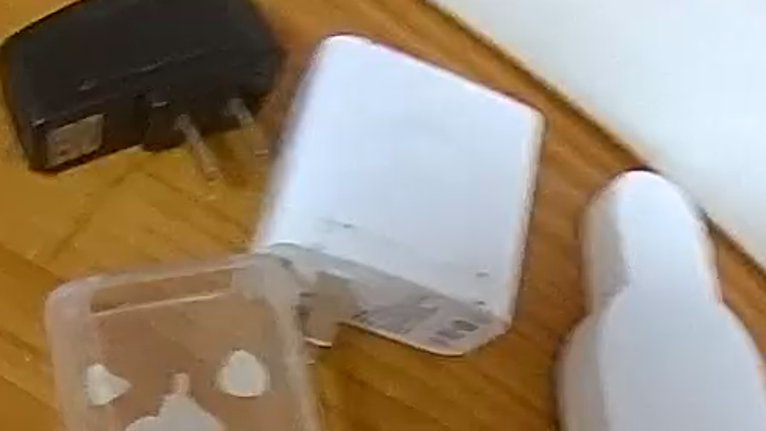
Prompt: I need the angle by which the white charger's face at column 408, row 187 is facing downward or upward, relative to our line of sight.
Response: upward by 28 deg

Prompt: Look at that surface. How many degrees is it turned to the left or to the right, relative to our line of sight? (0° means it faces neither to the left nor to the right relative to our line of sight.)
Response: to the right by 24 deg

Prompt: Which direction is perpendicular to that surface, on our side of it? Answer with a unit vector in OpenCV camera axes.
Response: x=0.34, y=-0.41, z=-0.85

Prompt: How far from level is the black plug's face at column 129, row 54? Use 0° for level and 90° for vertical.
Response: 3 deg

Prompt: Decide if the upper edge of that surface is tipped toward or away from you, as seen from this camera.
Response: away from me

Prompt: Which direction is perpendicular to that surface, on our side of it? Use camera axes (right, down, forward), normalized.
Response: x=0.32, y=-0.42, z=-0.85

